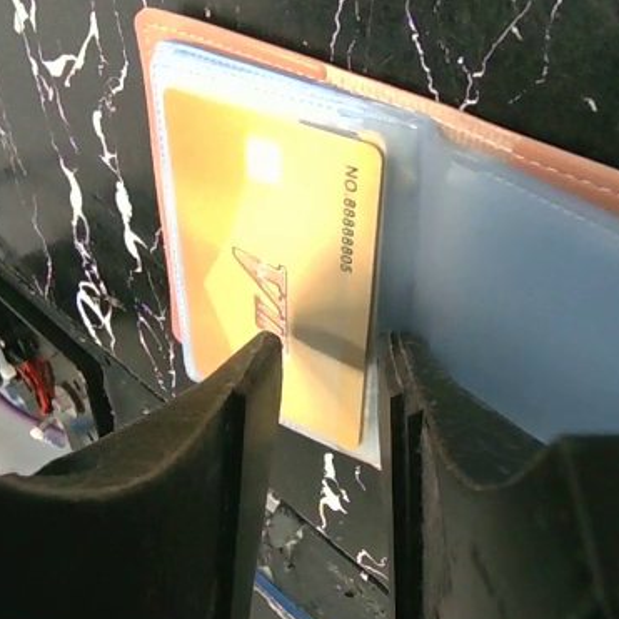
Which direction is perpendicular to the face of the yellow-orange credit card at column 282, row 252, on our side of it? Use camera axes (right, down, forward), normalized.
x=-0.60, y=0.50, z=-0.63
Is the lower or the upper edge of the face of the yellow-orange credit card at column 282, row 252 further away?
The lower edge
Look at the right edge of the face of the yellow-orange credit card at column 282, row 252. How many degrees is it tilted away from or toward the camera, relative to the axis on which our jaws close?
Toward the camera by 34 degrees
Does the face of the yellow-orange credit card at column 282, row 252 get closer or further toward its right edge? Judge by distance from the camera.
Closer
